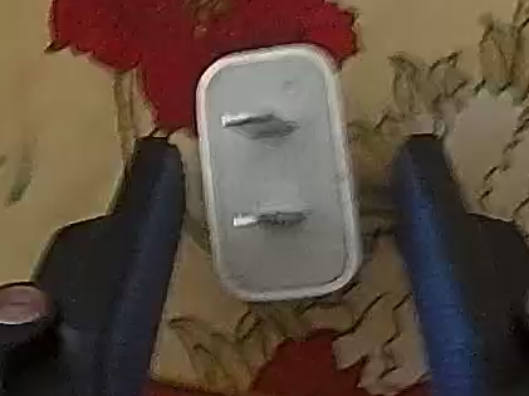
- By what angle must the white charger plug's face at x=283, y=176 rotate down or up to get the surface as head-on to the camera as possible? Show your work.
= Normal (right, down, forward): x=-0.16, y=0.04, z=-0.99
Result: turn it 1° up
